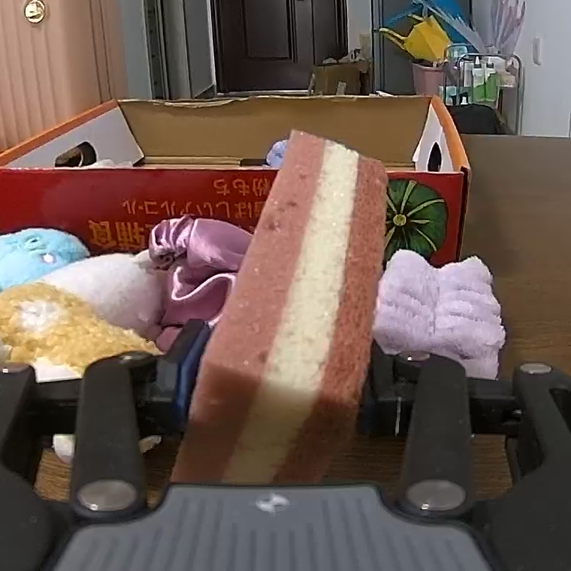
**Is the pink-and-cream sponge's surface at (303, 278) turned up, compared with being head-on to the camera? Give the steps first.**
Normal (right, down, forward): (0.24, -0.69, -0.69)
Result: Yes.

